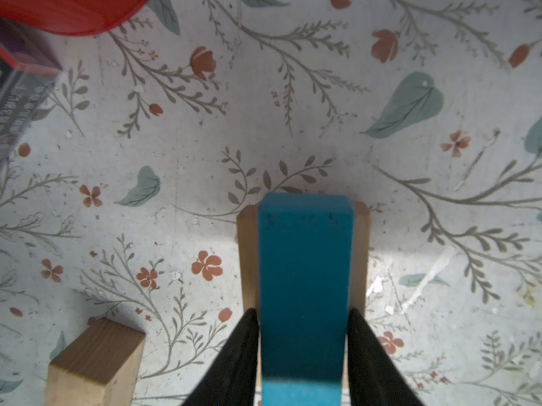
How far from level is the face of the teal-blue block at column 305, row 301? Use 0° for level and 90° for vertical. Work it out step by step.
Normal (right, down, forward): x=-0.16, y=0.31, z=-0.94
Up: x=-0.21, y=0.31, z=-0.93
Result: 3 deg.
